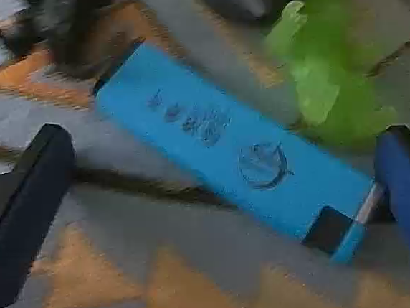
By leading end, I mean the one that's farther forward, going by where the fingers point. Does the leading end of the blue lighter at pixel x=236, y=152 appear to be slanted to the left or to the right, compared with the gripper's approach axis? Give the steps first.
Ends: left x=108, y=66; right x=368, y=229
Axis, right to left (right, down, forward): [-0.82, -0.54, 0.18]
Fingers: [0.03, -0.54, 0.84]
Result: left
